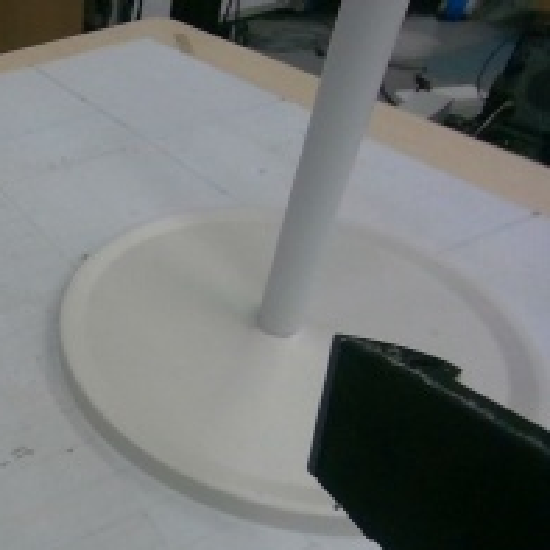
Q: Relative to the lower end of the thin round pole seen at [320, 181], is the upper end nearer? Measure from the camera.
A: yes
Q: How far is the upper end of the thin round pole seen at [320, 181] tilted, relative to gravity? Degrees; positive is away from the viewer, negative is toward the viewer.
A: 2
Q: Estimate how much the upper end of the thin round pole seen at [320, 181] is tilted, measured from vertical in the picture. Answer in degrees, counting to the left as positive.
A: -18
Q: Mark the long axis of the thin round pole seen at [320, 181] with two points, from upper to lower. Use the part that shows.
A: [379, 0] and [271, 334]
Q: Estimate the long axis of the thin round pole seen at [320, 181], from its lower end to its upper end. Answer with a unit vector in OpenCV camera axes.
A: (0.20, -0.80, -0.56)
